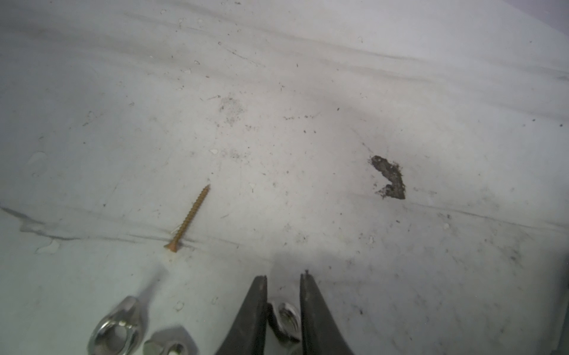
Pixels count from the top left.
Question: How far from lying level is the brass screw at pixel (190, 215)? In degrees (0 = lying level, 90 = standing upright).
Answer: 4°

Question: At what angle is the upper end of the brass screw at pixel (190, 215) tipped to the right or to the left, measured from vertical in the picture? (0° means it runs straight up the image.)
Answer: right by 31°

